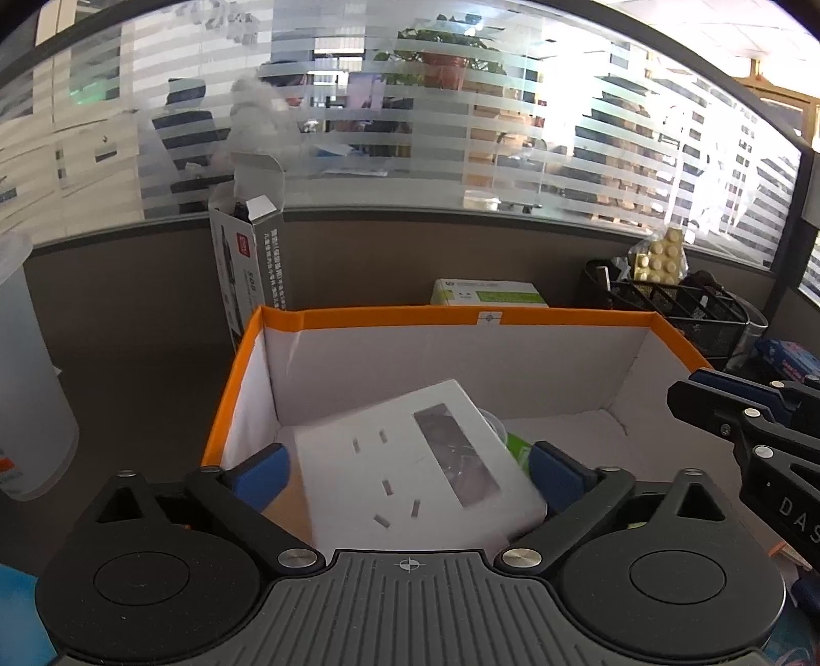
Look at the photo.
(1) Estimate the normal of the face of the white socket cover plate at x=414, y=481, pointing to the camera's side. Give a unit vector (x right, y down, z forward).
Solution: x=-0.03, y=-0.76, z=-0.65
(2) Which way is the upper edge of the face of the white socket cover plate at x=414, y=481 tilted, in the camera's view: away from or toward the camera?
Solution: Away.
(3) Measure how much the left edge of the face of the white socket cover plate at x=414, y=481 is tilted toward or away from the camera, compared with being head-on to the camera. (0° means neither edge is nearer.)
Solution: Away by 1°.
